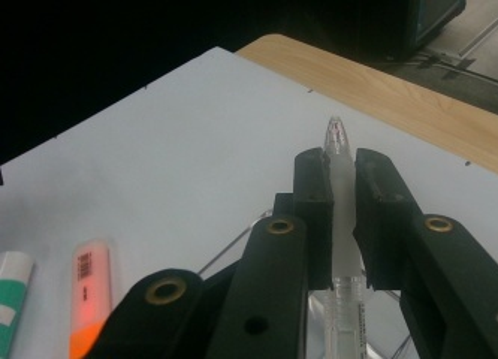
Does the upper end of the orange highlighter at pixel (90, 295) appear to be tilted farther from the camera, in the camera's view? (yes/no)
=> yes
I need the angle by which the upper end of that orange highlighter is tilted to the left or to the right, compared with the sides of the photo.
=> 3° right
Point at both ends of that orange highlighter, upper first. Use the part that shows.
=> (93, 240) and (87, 356)
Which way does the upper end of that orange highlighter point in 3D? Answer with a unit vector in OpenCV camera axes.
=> x=-0.26, y=-0.67, z=0.69
